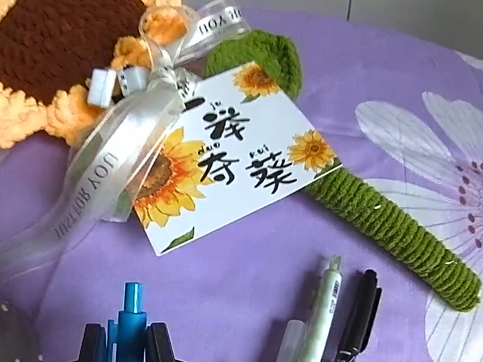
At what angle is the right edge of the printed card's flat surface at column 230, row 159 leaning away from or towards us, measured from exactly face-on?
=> Away by 1 deg.
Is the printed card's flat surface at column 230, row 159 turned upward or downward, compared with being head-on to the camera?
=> Up.
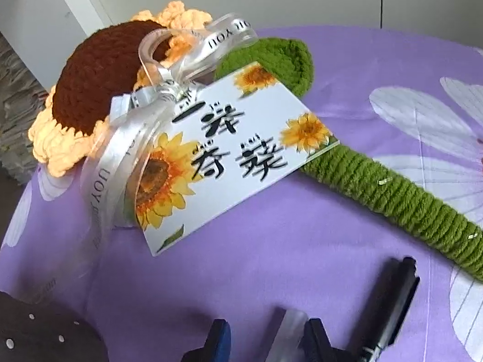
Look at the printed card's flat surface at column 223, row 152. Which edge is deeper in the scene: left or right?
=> Left.
